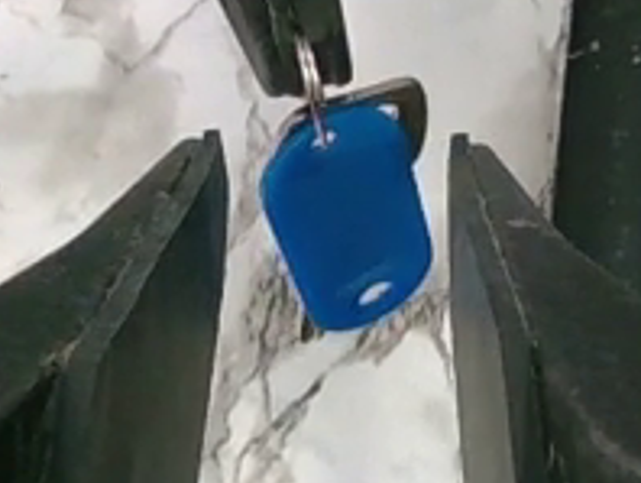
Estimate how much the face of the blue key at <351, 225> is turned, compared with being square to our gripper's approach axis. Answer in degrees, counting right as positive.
12
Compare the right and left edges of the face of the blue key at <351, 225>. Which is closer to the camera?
Left
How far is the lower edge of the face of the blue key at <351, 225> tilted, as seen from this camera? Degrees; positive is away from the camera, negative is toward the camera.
34
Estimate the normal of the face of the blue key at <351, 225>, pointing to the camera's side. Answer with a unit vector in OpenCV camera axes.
x=0.14, y=0.57, z=-0.81
